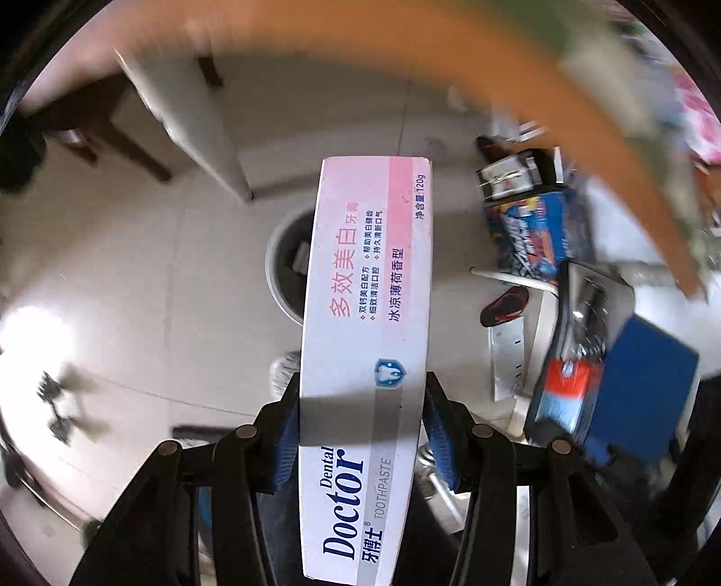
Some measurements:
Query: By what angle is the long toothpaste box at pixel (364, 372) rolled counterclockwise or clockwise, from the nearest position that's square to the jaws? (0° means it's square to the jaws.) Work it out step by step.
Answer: Ends: upper (376, 154); lower (349, 585)
Axis, lower to upper (right, down, forward): [0.06, -0.99, 0.12]
Fingers: [0.00, -0.22, 0.98]
Result: clockwise by 3 degrees
